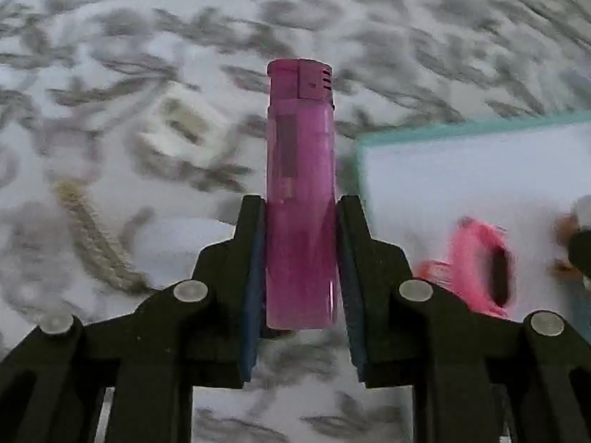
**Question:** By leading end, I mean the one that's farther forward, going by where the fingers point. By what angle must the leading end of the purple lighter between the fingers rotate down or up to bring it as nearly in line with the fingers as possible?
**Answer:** turn it 54 degrees down

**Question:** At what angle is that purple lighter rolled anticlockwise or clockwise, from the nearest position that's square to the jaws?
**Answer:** 1 degree anticlockwise

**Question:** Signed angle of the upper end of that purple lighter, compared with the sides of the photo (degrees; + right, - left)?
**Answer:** -1

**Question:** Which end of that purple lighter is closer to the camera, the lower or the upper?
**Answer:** lower

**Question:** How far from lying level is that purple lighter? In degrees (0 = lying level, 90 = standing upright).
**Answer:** 16 degrees

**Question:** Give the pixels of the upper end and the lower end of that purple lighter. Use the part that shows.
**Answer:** column 298, row 59 and column 302, row 329

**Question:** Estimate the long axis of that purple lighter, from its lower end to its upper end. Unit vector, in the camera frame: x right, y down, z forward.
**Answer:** [-0.01, -1.00, 0.08]

